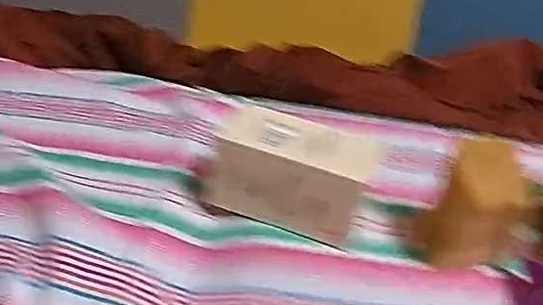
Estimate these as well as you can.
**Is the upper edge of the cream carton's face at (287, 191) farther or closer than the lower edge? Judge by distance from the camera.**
closer

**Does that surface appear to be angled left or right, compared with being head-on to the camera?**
left

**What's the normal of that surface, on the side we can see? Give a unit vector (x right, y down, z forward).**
[-0.34, 0.44, -0.83]

